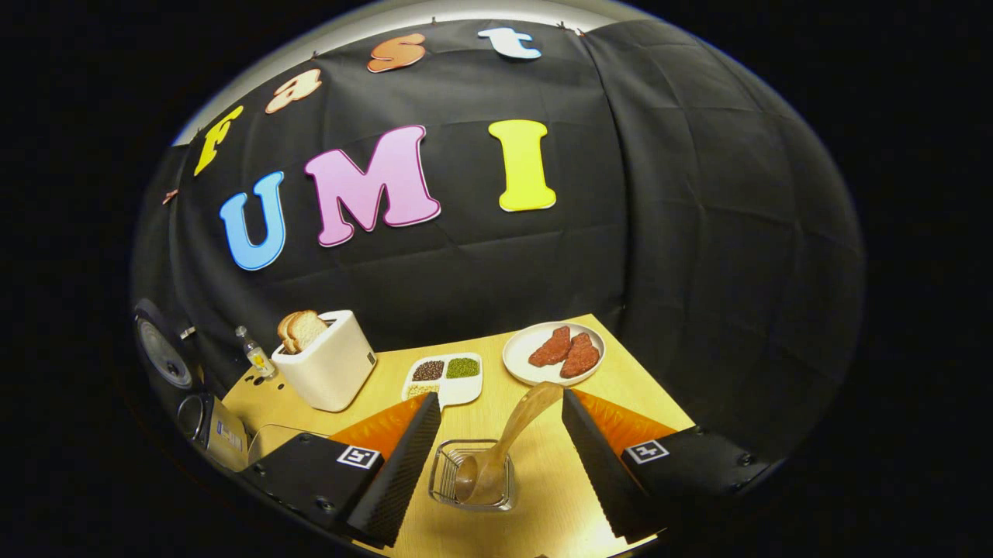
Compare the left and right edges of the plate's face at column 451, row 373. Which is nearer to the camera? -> Right.
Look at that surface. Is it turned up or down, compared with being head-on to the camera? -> Up.
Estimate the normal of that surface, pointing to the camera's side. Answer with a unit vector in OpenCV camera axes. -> (-0.19, -0.93, -0.33)
